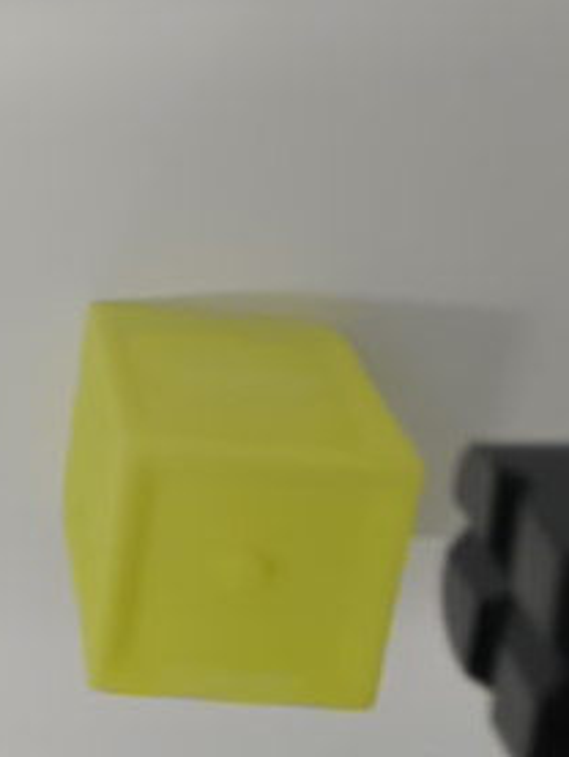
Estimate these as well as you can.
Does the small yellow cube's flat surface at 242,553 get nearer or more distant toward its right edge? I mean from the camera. more distant
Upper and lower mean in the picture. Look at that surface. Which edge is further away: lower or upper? lower
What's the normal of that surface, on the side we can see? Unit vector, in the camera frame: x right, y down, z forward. [0.19, 0.47, -0.86]
